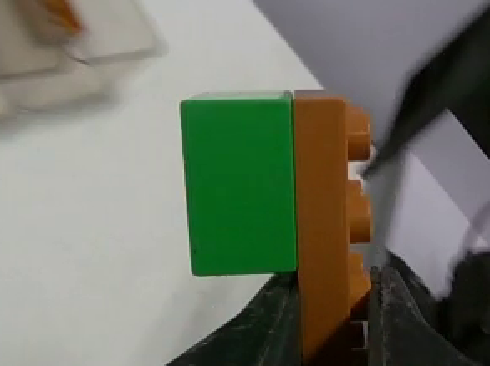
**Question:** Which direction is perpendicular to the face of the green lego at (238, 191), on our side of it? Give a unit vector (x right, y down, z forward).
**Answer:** [-0.11, 0.21, -0.97]

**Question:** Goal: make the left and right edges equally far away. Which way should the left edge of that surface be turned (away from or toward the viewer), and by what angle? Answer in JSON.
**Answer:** {"turn": "toward", "degrees": 7}

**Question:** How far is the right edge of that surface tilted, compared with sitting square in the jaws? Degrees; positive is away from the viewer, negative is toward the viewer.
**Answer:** 4

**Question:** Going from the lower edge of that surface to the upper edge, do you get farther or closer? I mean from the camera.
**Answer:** closer

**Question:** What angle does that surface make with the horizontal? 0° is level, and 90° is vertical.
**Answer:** 65 degrees

